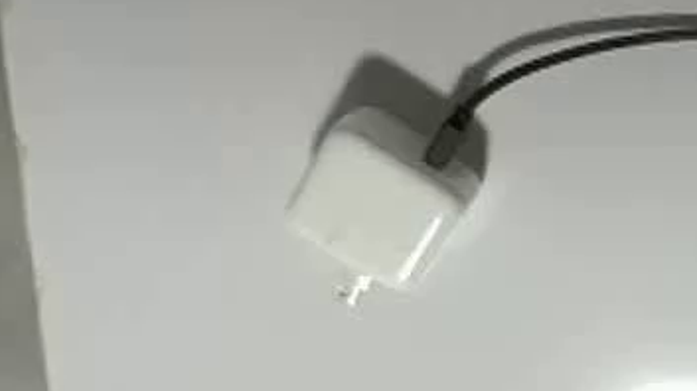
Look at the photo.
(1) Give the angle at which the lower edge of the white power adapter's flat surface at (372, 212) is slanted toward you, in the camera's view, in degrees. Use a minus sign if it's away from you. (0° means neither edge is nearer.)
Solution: -22
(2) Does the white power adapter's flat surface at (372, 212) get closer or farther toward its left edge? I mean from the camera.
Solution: Farther.
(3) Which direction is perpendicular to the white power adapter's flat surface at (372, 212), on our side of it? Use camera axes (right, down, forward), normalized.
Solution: x=-0.40, y=0.33, z=-0.86
